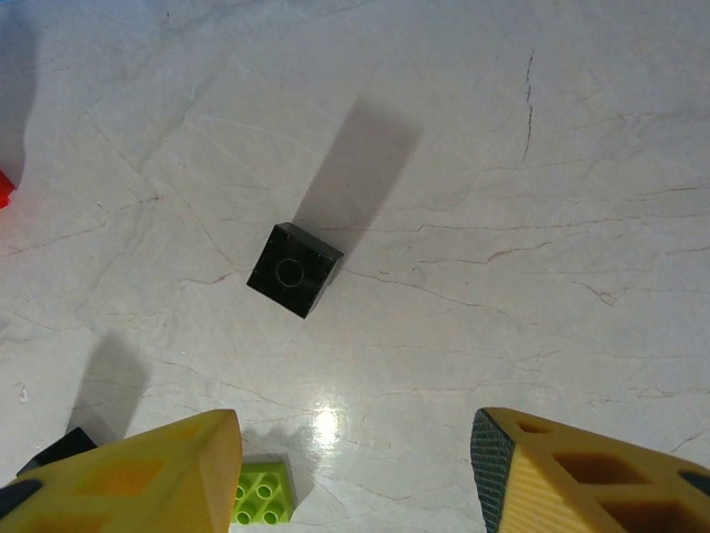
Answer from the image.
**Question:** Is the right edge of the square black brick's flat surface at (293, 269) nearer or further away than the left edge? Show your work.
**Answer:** Normal (right, down, forward): (-0.18, 0.18, -0.97)
Result: Nearer

